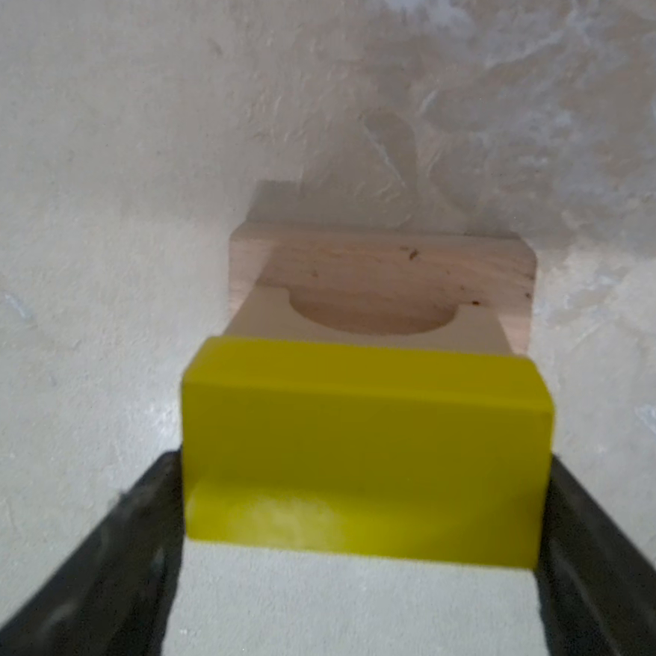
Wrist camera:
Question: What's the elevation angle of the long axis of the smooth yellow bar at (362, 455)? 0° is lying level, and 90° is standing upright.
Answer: 0°

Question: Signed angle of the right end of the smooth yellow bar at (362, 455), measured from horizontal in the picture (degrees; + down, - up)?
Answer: 4

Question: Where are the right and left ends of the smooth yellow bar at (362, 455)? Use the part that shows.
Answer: (558, 468) and (171, 441)

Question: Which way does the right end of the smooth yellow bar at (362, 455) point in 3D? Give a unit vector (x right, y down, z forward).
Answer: x=0.99, y=0.06, z=-0.10

